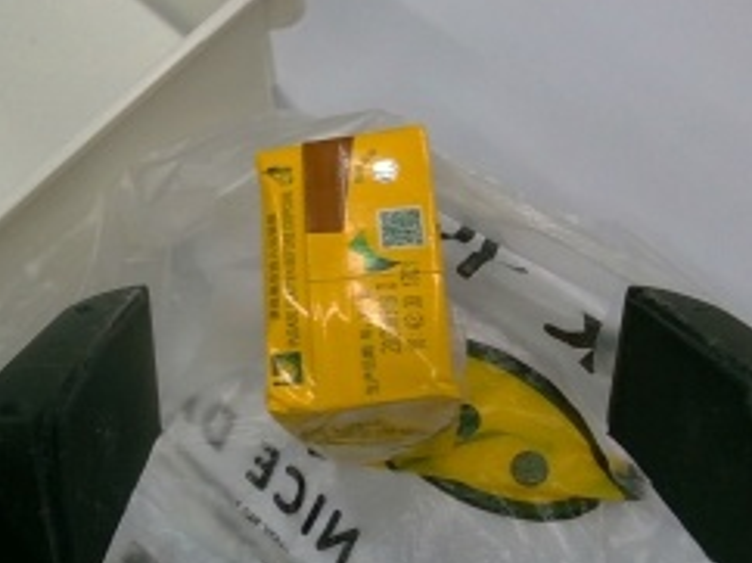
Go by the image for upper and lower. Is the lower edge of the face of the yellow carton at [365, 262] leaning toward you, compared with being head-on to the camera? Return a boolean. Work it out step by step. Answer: Normal (right, down, forward): (-0.06, -0.36, -0.93)
Result: true
